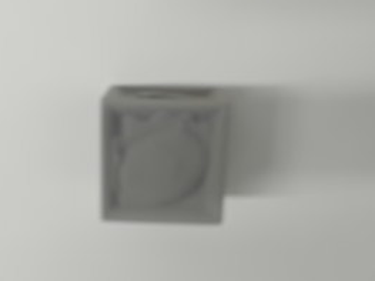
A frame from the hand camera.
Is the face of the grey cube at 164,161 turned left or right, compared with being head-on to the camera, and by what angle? 1° right
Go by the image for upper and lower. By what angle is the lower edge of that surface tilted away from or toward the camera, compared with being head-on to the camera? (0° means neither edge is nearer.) 10° away
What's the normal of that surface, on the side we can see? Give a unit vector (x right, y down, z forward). x=0.05, y=0.14, z=-0.99
